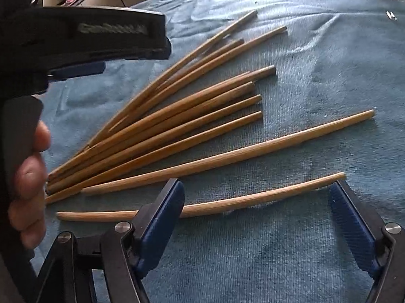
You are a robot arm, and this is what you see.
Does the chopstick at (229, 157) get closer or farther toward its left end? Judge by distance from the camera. farther
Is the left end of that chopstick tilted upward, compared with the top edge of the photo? no
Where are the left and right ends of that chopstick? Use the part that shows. (82, 193) and (375, 113)
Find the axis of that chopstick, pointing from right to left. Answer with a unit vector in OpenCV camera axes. (-0.93, 0.26, 0.24)
